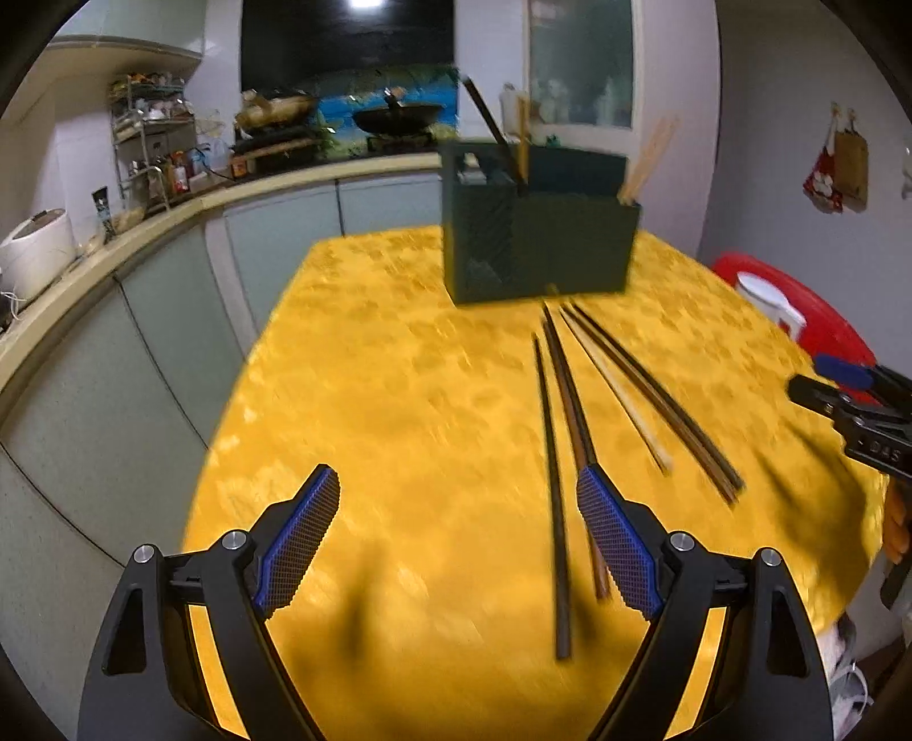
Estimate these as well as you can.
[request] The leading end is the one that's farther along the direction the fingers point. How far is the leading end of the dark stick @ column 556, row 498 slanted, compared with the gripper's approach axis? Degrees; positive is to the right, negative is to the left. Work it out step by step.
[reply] Ends: upper column 534, row 335; lower column 562, row 660
Axis, lower to upper (right, down, forward): (0.09, -0.61, 0.78)
Fingers: (-0.01, -0.24, 0.97)
Result: 6
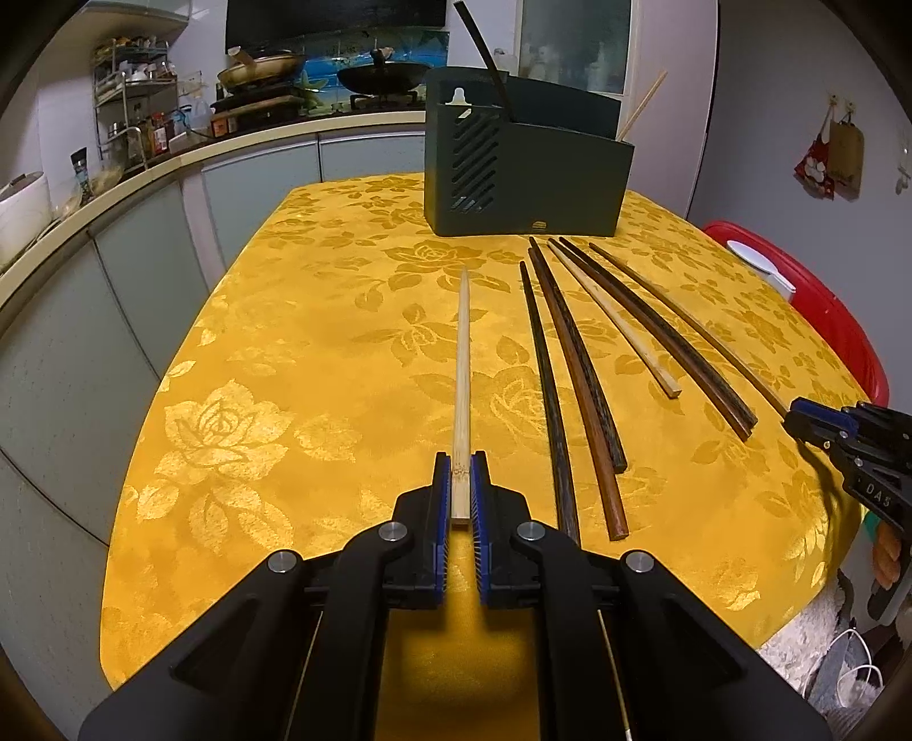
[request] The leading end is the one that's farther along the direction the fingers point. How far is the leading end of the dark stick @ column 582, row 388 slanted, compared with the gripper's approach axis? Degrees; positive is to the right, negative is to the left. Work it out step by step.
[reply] Ends: upper column 529, row 241; lower column 618, row 539
Axis, lower to upper (right, down, forward): (0.03, -0.68, 0.73)
Fingers: (-0.01, -0.24, 0.97)
Result: 2
